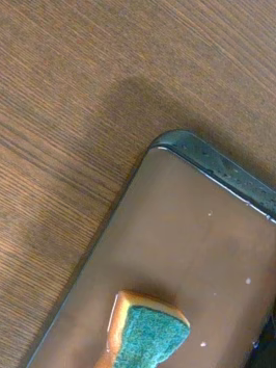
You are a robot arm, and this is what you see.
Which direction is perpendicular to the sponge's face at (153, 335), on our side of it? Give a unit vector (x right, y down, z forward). (0.26, 0.04, -0.96)
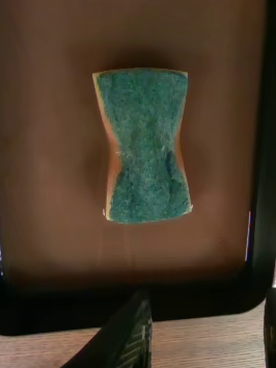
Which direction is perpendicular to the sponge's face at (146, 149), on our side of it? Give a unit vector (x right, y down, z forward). (0.06, 0.19, -0.98)
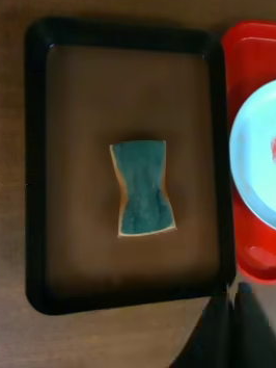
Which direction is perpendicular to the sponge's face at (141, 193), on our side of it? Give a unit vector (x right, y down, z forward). (0.01, -0.15, -0.99)
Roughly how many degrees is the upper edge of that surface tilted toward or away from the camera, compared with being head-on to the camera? 7° away.
